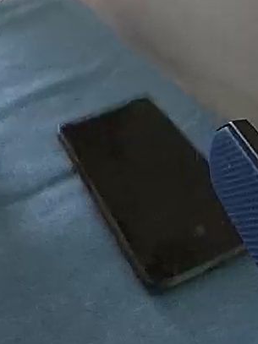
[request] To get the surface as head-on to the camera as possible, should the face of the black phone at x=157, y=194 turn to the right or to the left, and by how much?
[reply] turn it to the right by 6 deg
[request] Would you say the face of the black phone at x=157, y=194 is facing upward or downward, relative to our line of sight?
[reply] upward
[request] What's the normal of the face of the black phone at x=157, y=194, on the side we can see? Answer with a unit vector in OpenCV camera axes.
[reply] [-0.11, -0.70, -0.71]
